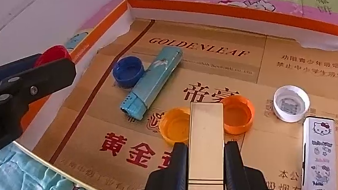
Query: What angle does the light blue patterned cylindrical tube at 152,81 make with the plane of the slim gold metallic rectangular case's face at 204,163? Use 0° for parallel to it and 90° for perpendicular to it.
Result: 2 degrees
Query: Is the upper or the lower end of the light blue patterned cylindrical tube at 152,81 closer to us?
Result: lower
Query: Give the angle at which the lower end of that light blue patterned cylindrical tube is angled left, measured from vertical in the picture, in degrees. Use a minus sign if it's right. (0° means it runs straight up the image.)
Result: 34
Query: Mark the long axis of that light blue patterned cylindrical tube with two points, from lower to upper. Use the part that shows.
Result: 129,117 and 177,46
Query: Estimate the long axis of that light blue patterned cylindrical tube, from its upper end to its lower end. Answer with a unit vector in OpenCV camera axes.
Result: (-0.46, 0.76, -0.46)
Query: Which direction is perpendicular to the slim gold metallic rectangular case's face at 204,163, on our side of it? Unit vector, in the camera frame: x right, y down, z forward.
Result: (-0.18, -0.56, -0.81)
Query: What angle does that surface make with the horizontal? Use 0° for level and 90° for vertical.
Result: 7 degrees
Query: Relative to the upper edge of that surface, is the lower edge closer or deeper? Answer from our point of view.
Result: closer
